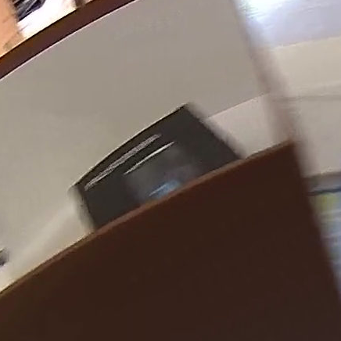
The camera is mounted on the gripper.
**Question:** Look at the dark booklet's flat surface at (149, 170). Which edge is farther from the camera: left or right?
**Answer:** Left.

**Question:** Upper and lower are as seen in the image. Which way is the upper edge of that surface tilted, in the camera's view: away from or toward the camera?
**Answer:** Away.

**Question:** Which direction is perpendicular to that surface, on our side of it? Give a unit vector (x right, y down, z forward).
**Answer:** (-0.42, -0.75, -0.51)

